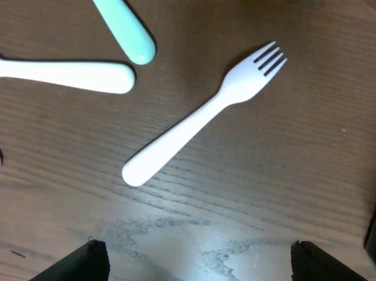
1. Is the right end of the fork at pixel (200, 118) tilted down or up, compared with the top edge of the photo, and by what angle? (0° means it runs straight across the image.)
40 degrees up
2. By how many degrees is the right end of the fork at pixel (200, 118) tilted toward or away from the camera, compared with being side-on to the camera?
8 degrees toward the camera
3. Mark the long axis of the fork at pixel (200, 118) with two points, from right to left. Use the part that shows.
(282, 51) and (124, 181)
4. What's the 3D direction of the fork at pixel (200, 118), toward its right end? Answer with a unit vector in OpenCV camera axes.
[0.76, -0.62, -0.21]
